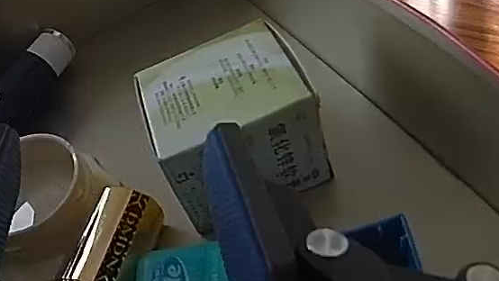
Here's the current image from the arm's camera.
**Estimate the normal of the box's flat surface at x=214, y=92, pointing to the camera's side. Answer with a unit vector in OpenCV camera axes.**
(-0.23, -0.61, -0.76)

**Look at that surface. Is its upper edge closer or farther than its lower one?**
farther

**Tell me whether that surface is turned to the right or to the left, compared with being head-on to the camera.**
to the left

